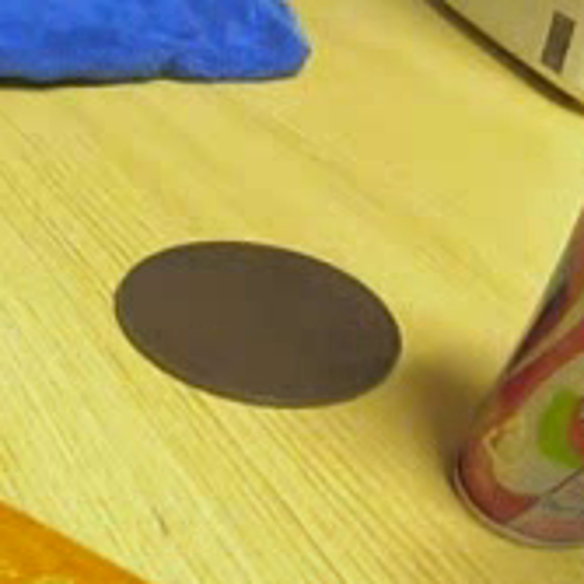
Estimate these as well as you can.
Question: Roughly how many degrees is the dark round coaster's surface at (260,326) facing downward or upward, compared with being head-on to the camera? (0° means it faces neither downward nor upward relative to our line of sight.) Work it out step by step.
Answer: Normal (right, down, forward): [0.23, -0.81, -0.53]
Result: up by 54°

